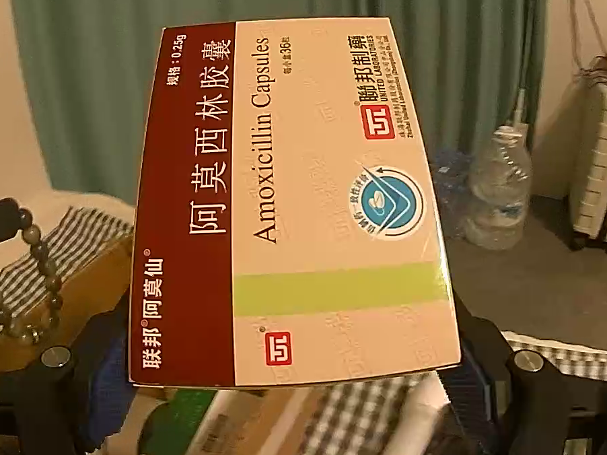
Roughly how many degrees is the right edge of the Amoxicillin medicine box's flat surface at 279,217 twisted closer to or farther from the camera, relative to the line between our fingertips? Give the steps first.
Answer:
Normal (right, down, forward): x=0.00, y=-0.31, z=-0.95
Line between the fingertips: x=1.00, y=0.00, z=0.03
Result: Closer to the camera by 2 degrees.
